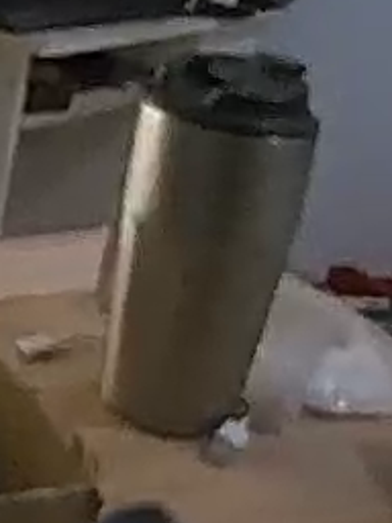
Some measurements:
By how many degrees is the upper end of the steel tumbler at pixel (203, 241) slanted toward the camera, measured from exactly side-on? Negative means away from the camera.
20
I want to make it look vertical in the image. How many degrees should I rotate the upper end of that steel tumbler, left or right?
Turn it left by 11 degrees.
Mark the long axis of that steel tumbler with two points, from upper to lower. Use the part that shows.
(235, 46) and (160, 434)
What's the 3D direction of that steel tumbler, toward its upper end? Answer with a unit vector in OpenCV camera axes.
(0.18, -0.92, -0.35)
